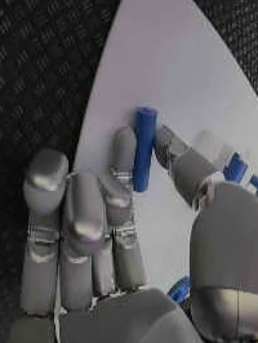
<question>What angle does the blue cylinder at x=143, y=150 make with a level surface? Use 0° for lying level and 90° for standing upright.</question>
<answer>2 degrees</answer>
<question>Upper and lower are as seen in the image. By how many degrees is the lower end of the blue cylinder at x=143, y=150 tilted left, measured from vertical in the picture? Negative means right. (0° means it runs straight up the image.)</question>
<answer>5</answer>
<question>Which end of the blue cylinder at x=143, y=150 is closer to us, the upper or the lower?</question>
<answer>upper</answer>
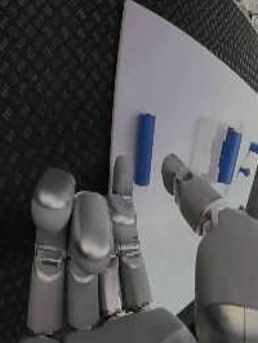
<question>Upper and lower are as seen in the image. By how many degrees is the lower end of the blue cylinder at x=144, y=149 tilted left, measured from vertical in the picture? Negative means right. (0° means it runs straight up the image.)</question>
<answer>5</answer>
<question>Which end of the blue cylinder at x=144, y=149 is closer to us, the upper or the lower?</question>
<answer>upper</answer>
